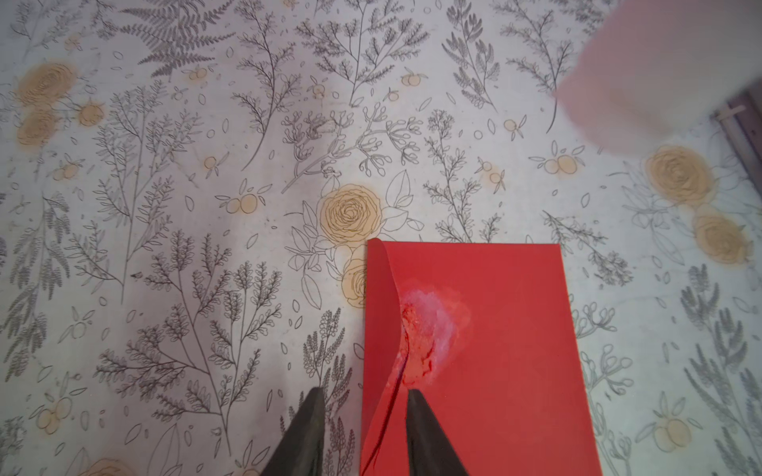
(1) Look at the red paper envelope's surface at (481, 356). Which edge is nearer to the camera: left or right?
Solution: left
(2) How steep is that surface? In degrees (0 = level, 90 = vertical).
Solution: 4°
